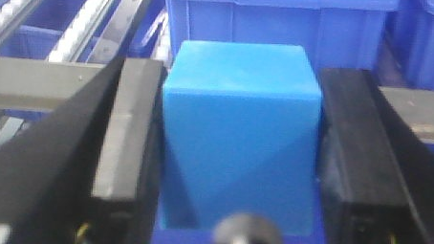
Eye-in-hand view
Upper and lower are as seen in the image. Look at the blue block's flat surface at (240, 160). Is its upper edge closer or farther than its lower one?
closer

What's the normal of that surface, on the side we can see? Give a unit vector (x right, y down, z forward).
(-0.03, 0.60, -0.80)

